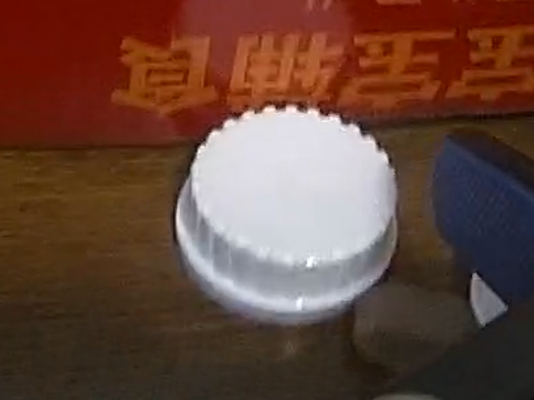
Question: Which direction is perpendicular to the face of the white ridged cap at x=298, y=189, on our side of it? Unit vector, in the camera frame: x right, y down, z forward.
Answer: (0.02, -0.63, -0.78)

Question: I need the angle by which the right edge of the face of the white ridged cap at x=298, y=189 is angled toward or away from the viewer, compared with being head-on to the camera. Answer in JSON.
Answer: {"direction": "away", "degrees": 3}

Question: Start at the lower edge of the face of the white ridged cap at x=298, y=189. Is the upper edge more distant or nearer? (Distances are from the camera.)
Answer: more distant

